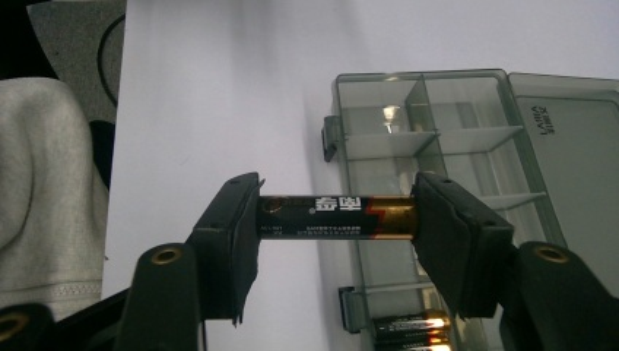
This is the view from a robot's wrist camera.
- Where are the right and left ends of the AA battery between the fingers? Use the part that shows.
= (416,218) and (257,218)
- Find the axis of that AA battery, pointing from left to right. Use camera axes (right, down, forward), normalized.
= x=1.00, y=0.00, z=0.01
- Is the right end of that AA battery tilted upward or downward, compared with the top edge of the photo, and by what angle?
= 0°
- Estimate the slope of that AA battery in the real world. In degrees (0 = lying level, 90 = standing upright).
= 2°
